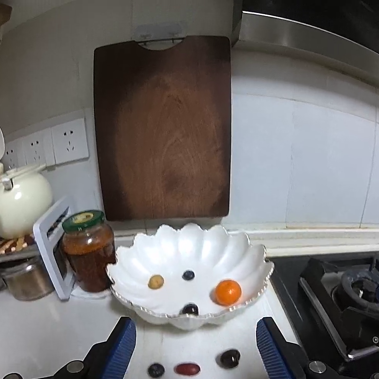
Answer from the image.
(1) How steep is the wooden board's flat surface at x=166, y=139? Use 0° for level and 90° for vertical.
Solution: 89°
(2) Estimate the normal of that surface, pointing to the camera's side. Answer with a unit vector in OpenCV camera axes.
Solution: x=0.01, y=0.25, z=-0.97
